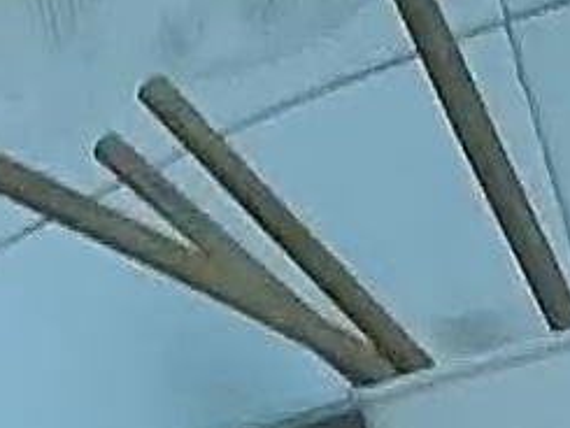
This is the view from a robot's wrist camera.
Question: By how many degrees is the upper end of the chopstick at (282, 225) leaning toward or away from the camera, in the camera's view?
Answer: toward by 8 deg

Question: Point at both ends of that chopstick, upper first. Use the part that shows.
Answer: (145, 80) and (422, 372)

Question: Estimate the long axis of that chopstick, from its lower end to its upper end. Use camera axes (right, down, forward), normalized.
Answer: x=-0.68, y=-0.72, z=-0.14

